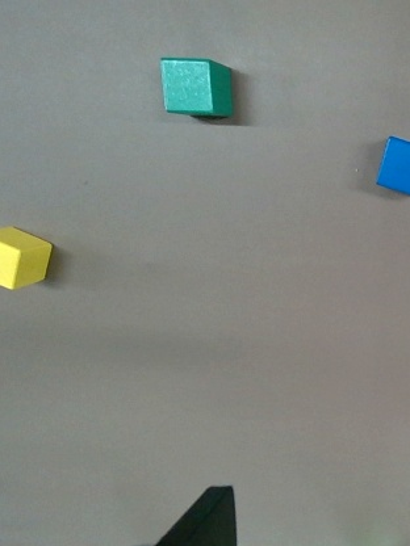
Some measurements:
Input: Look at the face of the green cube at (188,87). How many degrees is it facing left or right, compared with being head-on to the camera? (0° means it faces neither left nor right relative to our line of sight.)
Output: 24 degrees left.
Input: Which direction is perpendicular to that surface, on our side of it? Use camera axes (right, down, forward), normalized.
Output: (-0.39, 0.24, -0.89)
